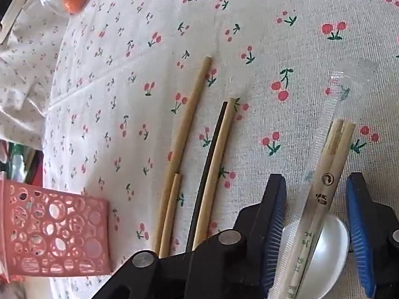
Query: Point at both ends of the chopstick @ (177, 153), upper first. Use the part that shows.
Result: (209, 57) and (155, 251)
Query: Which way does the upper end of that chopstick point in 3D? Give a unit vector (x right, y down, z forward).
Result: x=0.29, y=-0.96, z=0.00
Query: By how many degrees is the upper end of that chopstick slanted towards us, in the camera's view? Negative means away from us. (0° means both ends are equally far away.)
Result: 3
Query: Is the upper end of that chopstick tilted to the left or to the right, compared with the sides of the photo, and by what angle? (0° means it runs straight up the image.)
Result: 16 deg right
